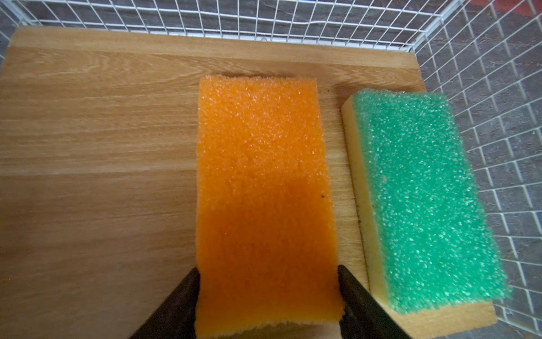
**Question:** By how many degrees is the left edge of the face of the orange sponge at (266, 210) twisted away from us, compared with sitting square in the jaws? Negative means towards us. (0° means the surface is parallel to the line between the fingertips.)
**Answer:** -7

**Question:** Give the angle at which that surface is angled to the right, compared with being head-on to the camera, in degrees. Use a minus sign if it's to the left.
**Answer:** 7

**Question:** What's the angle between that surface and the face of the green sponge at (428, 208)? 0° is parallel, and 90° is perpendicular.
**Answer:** 2 deg

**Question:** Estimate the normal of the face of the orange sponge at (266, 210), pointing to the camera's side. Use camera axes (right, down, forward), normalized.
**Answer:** [0.13, -0.30, -0.95]

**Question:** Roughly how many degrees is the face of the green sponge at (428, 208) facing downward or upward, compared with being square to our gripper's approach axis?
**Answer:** 42 deg up

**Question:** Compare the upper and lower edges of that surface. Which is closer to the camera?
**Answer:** lower

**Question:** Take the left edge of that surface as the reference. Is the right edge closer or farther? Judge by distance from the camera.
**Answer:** farther

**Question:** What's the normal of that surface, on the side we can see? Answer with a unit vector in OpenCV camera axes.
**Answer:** [0.15, -0.26, -0.96]

